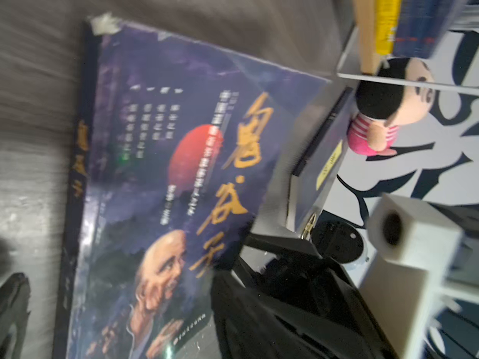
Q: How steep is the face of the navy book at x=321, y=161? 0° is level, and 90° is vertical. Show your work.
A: Normal (right, down, forward): x=0.87, y=0.35, z=-0.36
Up: x=0.86, y=0.39, z=-0.33
Result: 3°
